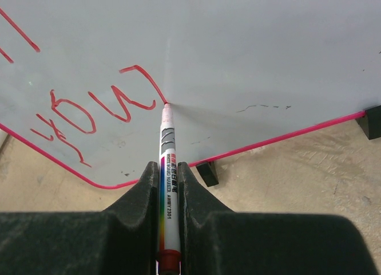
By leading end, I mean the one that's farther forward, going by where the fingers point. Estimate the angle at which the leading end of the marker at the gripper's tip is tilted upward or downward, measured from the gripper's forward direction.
Downward by 15 deg.
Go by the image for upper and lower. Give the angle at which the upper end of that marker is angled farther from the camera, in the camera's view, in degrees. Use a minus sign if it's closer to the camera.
56
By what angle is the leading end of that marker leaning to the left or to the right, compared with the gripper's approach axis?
To the left by 1 deg.
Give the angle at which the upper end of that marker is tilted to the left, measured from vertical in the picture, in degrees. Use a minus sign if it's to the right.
0
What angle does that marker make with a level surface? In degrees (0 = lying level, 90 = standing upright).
37 deg.
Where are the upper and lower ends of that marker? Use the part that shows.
(167,103) and (168,274)
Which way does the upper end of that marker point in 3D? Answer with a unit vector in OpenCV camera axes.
(-0.08, -0.51, 0.86)
